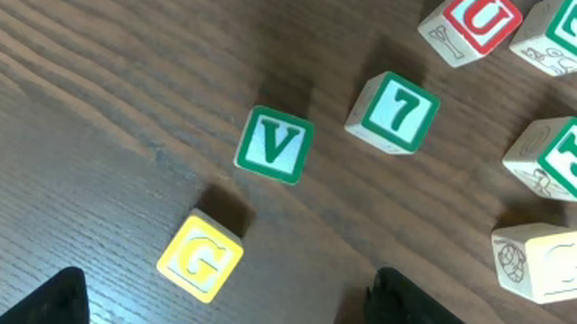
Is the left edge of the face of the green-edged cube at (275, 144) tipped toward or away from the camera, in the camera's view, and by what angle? Toward by 6°.
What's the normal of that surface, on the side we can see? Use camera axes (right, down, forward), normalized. (0.13, 0.01, -0.99)
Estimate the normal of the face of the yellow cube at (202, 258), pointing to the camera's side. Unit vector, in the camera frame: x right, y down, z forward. (0.15, -0.01, -0.99)
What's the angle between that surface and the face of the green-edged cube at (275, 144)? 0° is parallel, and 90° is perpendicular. 1°.
